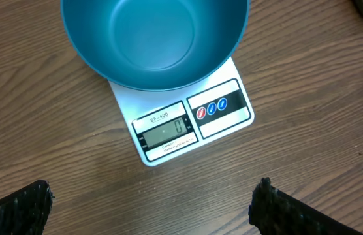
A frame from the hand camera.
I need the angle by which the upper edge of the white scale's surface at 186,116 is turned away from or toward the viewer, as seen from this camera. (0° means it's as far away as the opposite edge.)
toward by 2°
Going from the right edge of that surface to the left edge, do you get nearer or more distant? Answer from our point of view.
nearer
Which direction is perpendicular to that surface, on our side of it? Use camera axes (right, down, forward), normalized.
x=0.16, y=0.03, z=-0.99
